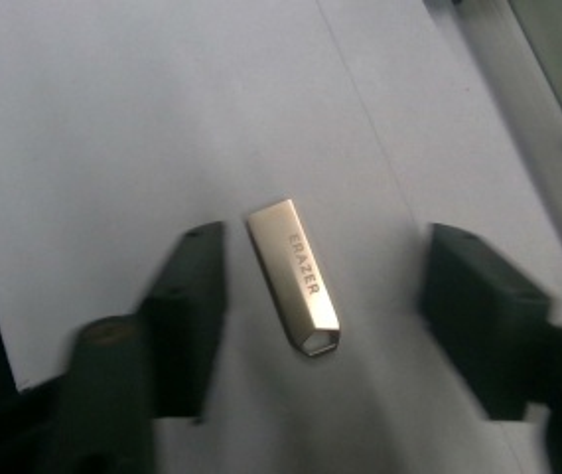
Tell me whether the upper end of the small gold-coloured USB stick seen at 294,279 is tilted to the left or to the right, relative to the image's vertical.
left
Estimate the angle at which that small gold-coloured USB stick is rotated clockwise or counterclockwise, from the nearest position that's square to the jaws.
25 degrees CCW
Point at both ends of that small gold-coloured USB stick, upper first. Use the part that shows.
265,207 and 323,354
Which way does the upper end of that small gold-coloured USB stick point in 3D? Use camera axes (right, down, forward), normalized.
(-0.36, -0.91, 0.21)
